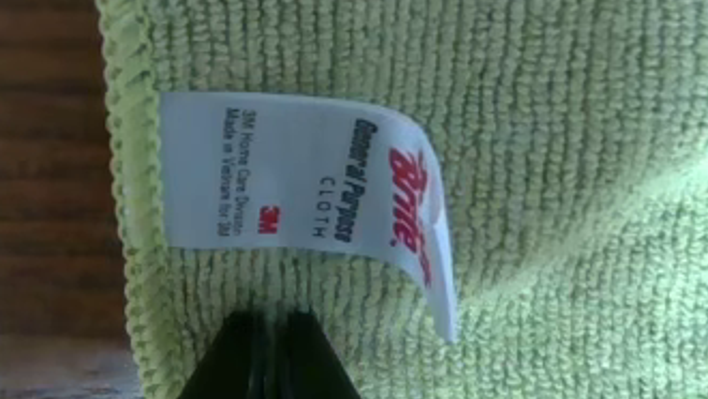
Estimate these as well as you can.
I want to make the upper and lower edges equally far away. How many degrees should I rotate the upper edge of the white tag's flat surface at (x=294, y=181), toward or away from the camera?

Turn it away from the camera by 22°.

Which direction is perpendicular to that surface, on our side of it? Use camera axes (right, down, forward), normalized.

x=0.11, y=0.39, z=-0.91

